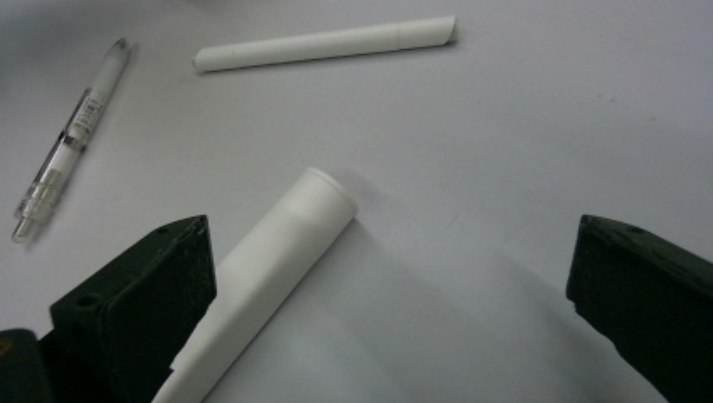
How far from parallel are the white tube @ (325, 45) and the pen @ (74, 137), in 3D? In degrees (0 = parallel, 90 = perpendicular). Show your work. Ends: right (454, 29); left (192, 61)
Axis, left to right (right, down, forward): (0.97, -0.01, -0.24)
Other ends: upper (128, 41); lower (16, 242)
Other axis, lower to upper: (0.01, -0.85, 0.52)
Result: 84 degrees
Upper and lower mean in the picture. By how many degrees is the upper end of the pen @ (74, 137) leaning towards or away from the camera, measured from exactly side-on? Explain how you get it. Ends: upper (128, 41); lower (16, 242)
Axis, lower to upper (right, down, forward): (0.01, -0.85, 0.52)
Result: 33 degrees away
